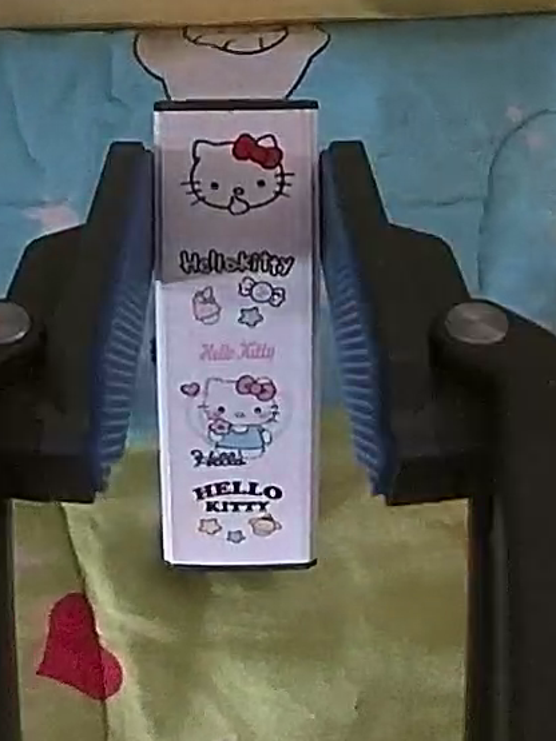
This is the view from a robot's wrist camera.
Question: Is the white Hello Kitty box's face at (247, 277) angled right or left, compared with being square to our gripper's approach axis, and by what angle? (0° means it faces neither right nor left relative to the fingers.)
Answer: Right by 3 degrees

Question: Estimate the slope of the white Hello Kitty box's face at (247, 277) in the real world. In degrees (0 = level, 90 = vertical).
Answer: 18 degrees

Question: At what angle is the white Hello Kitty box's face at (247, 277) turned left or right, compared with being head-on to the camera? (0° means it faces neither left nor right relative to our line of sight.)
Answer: Right by 4 degrees

